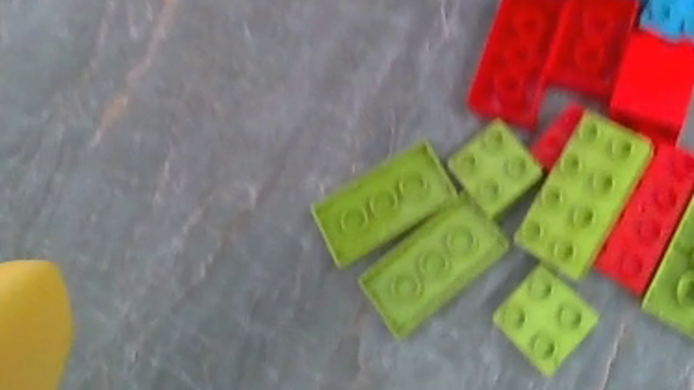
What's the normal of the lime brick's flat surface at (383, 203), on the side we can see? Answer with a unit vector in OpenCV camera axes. [-0.28, -0.21, -0.94]
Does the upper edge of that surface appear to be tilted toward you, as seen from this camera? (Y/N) N
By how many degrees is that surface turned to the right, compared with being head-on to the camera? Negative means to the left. -14
